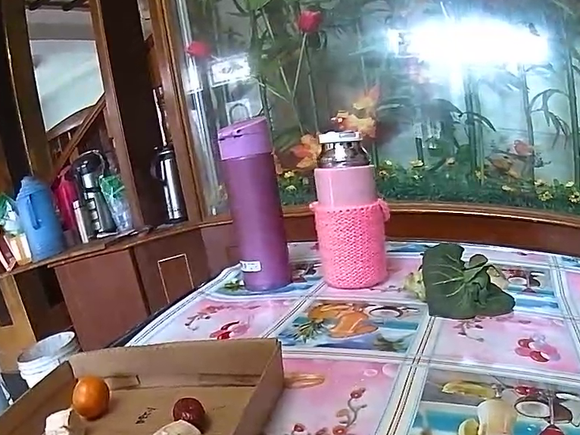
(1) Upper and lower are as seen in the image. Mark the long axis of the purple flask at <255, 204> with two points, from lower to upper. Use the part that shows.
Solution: <269, 289> and <242, 119>
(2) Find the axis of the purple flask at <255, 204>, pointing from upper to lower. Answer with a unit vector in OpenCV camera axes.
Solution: x=0.13, y=0.98, z=0.12
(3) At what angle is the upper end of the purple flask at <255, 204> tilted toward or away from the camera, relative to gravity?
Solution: 1° away
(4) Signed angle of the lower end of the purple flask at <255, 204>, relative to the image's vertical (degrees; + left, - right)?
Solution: -9
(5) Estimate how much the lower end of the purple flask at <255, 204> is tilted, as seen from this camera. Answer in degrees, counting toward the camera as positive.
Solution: -5
